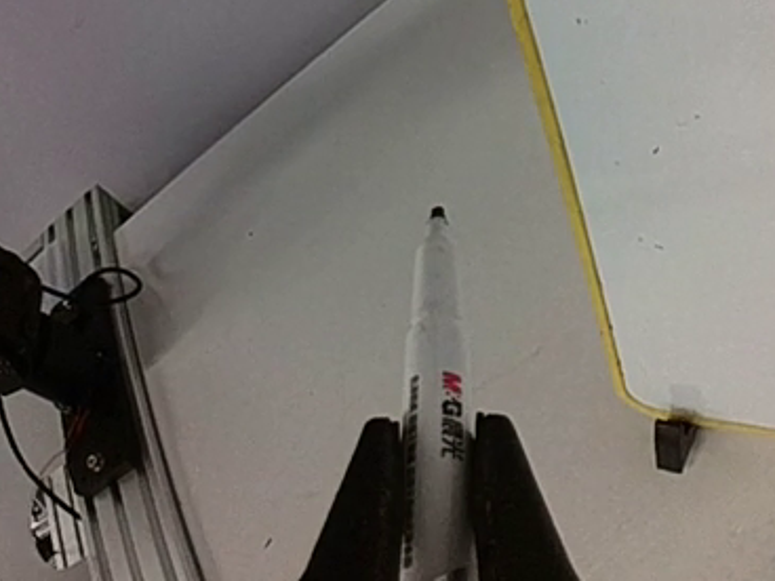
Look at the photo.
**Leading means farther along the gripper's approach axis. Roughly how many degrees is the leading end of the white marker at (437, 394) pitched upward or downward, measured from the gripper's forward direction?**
3 deg down

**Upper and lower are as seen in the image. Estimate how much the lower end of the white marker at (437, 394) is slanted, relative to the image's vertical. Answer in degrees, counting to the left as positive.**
0

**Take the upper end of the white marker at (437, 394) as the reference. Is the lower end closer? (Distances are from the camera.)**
yes

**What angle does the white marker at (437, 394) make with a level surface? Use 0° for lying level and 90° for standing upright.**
20 deg

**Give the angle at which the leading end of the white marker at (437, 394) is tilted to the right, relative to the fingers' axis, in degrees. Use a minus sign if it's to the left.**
0

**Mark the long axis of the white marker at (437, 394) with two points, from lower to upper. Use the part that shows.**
(436, 580) and (438, 209)

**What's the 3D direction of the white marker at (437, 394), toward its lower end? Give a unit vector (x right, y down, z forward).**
(-0.06, 0.65, -0.76)

